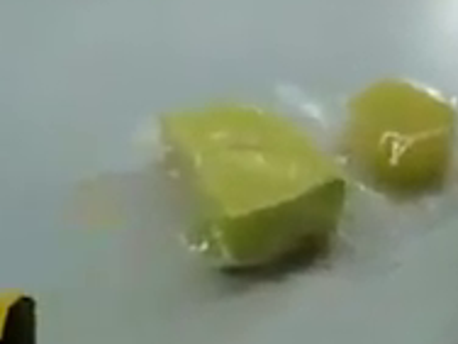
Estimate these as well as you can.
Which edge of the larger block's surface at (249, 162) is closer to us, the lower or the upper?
Lower

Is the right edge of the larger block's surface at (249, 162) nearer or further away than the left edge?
Further away

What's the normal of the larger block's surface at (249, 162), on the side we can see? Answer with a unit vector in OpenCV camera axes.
(0.11, -0.79, -0.61)

